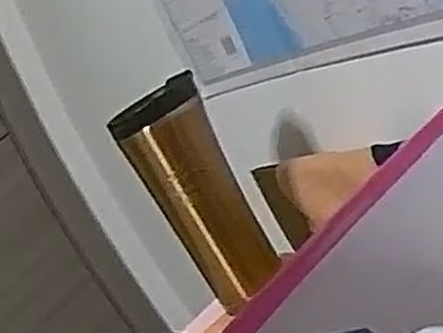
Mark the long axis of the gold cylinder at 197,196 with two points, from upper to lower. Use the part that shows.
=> 144,93 and 256,296
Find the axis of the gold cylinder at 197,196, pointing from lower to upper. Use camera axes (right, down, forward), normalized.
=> [-0.47, -0.84, -0.26]
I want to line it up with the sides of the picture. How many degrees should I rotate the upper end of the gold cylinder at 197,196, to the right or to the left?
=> turn it to the right by 29 deg
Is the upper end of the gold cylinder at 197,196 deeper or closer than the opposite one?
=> closer
